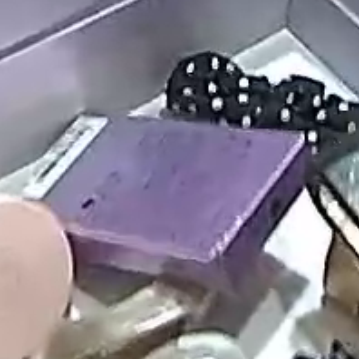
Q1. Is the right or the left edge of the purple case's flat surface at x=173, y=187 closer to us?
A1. the right edge

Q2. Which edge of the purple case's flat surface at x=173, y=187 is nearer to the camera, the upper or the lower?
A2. the lower edge

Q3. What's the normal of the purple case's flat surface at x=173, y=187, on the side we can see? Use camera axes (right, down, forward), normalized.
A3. x=-0.37, y=-0.74, z=-0.56

